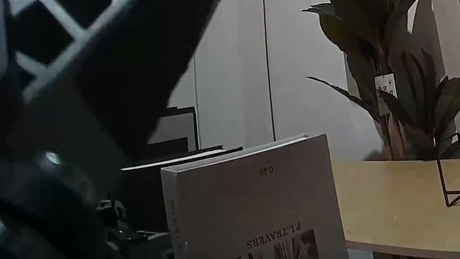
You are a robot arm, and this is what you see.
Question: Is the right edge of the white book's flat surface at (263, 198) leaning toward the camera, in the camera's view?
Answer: nope

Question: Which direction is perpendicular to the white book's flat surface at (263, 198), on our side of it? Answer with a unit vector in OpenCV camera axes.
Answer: x=0.52, y=0.03, z=-0.85

